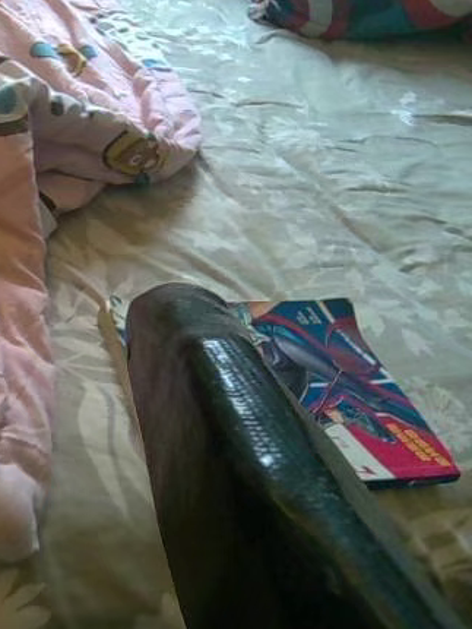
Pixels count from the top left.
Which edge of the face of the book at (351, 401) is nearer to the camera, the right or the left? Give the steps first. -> Normal (right, down, forward): (0.40, -0.67, -0.62)
Result: Left
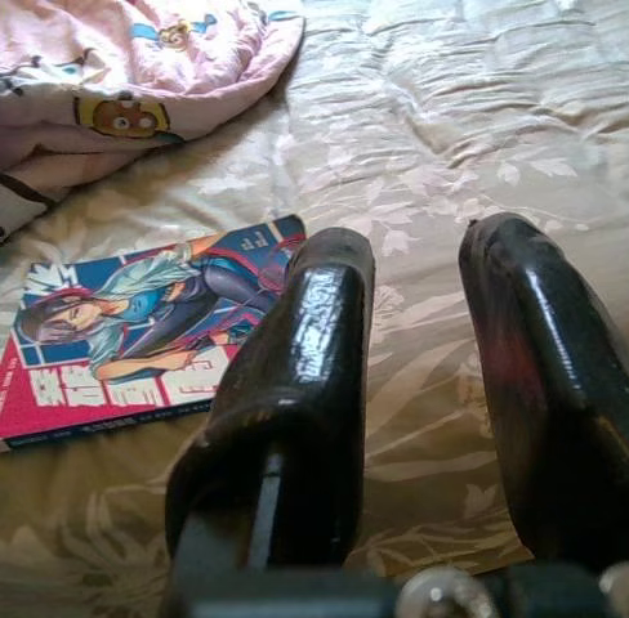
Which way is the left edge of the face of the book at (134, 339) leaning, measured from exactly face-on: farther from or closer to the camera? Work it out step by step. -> Normal (right, down, forward): (-0.18, -0.64, -0.75)
Result: Farther
